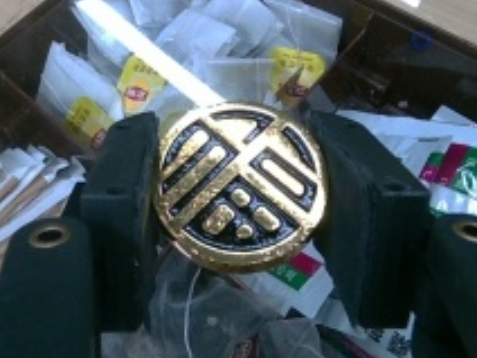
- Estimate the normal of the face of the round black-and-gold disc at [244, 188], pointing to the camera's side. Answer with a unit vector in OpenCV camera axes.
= (-0.01, -0.36, -0.93)
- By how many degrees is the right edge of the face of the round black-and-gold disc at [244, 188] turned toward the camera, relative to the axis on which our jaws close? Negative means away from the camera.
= 6
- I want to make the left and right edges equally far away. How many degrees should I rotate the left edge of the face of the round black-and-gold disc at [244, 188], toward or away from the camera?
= 0°
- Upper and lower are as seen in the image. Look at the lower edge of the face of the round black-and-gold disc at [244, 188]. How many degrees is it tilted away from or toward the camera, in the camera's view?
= 20° toward the camera
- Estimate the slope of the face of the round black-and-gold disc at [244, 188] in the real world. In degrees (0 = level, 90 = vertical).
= 4°
